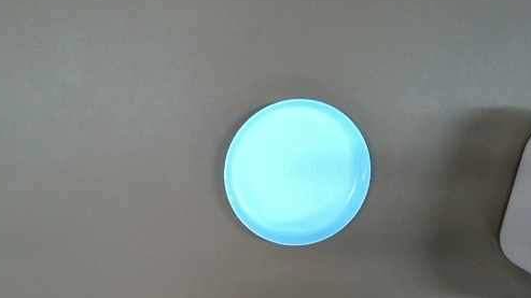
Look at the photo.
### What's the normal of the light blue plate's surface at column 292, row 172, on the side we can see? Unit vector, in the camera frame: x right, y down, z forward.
(0.06, 0.07, -1.00)

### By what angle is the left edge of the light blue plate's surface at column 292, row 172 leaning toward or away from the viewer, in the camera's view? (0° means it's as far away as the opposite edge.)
7° toward the viewer

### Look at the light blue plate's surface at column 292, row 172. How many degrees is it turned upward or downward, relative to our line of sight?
7° downward

